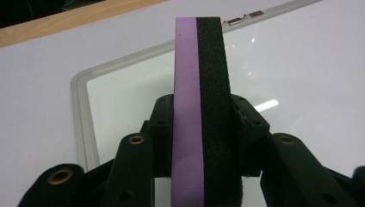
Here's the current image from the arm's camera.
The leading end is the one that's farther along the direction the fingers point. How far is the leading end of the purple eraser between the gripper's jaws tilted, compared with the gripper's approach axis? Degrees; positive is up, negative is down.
48
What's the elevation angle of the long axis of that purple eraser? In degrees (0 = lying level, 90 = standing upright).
8°.
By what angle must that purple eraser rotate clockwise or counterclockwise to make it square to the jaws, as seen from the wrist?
Turn it 1° counterclockwise.
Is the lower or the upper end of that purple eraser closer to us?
Lower.
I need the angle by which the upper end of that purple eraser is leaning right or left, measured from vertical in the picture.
0°.
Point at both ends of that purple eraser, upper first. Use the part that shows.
(x=188, y=17) and (x=188, y=206)
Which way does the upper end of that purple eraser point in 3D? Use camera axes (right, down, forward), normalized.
[0.01, -0.92, 0.39]
